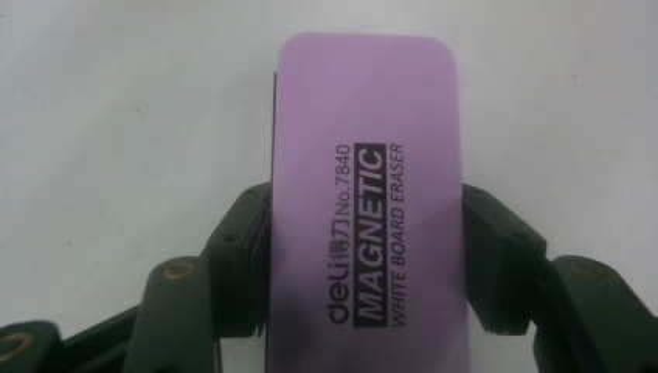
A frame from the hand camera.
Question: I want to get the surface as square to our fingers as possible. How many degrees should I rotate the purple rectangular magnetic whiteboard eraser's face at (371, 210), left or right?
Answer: Turn it 2 deg left.

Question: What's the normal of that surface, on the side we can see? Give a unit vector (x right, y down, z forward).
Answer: (0.03, -0.16, -0.99)

